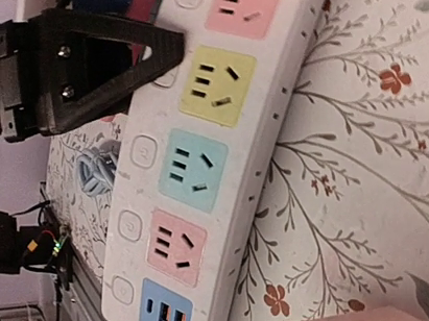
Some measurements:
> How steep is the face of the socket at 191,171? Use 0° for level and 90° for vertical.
27°.
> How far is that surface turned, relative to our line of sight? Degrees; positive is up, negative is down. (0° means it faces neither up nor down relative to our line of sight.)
-6
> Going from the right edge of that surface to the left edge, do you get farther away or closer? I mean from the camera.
Farther away.
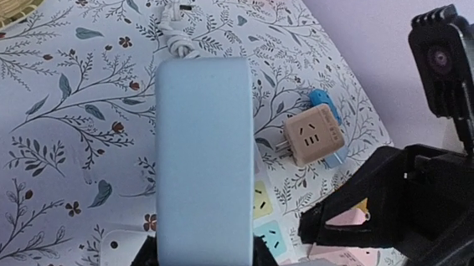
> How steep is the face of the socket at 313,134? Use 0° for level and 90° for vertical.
44°.
